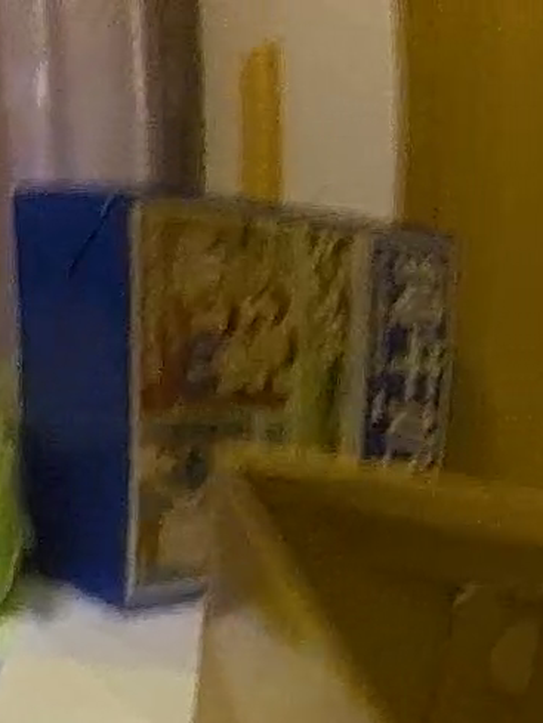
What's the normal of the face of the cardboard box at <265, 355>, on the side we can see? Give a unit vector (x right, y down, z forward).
x=0.72, y=0.14, z=-0.68

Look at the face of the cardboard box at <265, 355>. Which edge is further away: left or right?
right

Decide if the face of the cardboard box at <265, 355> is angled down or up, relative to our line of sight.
down

